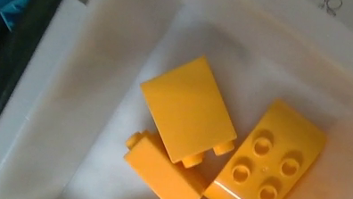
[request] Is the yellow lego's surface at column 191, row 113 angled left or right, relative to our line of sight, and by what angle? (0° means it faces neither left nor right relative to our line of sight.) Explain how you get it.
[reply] Normal (right, down, forward): (-0.14, -0.03, -0.99)
Result: 6° left.
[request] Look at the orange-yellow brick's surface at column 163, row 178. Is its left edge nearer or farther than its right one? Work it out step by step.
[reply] Normal (right, down, forward): (-0.14, 0.03, -0.99)
Result: Farther.
